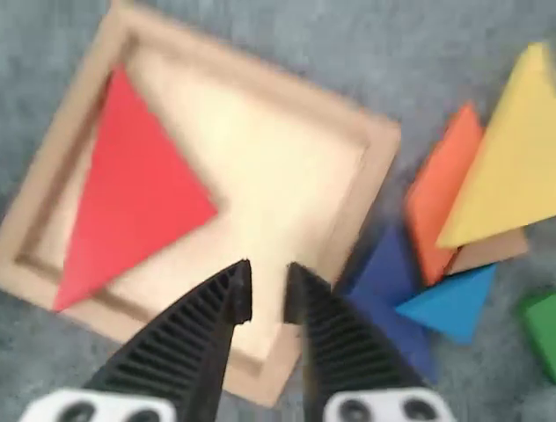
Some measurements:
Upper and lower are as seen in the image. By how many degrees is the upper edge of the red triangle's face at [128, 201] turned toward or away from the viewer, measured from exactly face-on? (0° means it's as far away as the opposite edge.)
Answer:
Away from the viewer by 3°.
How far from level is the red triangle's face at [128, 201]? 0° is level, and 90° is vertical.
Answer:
2°.
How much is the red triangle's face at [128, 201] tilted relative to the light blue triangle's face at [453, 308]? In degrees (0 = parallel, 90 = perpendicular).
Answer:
14°.
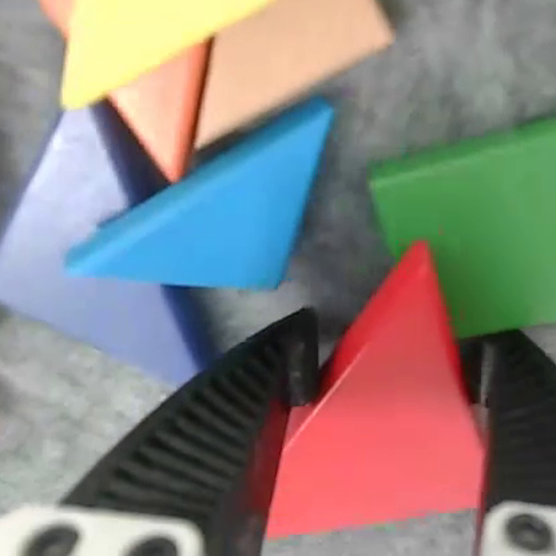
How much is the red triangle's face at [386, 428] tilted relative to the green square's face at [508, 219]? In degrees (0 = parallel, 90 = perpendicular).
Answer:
2°.
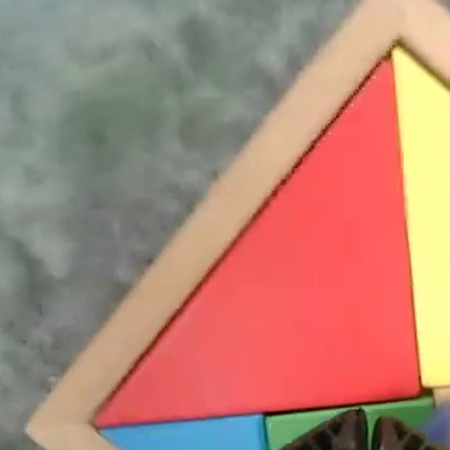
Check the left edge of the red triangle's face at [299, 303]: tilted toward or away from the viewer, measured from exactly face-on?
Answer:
Away from the viewer.
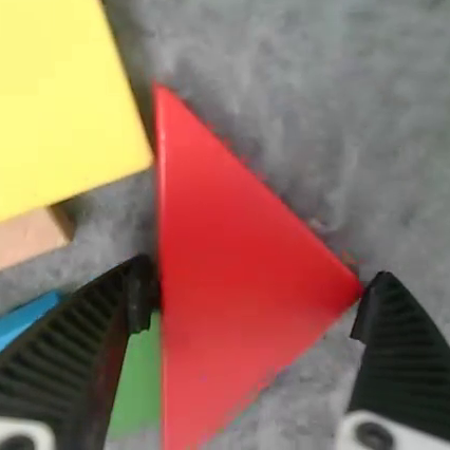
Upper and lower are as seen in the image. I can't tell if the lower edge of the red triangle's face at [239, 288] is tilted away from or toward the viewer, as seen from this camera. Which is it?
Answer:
Away from the viewer.
